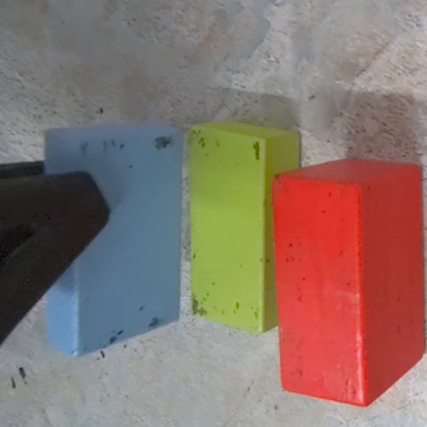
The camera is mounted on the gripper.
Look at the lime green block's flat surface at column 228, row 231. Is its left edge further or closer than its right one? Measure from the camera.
further
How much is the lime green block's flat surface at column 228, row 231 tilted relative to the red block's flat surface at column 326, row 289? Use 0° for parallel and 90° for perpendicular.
1 degree
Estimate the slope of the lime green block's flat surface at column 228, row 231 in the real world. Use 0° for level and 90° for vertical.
1 degree
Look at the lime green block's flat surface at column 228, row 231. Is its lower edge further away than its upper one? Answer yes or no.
yes
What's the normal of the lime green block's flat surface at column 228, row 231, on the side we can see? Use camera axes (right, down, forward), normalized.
(-0.75, 0.19, -0.63)
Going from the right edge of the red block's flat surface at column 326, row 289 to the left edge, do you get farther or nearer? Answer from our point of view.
farther
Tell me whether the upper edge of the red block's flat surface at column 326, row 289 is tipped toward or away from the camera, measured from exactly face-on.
toward
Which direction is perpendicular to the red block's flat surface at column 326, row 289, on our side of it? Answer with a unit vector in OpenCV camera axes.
(-0.75, 0.21, -0.63)
